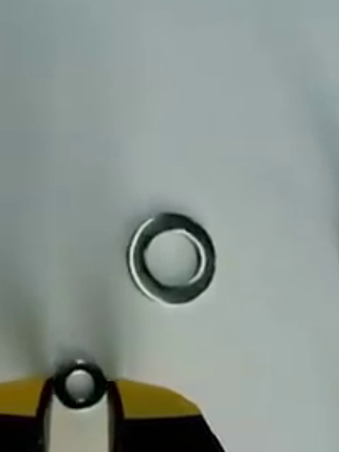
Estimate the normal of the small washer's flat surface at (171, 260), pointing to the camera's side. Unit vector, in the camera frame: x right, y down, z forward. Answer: [0.27, -0.26, -0.93]
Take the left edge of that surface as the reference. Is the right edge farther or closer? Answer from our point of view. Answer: Farther
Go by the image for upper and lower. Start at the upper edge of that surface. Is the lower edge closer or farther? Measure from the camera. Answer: Closer
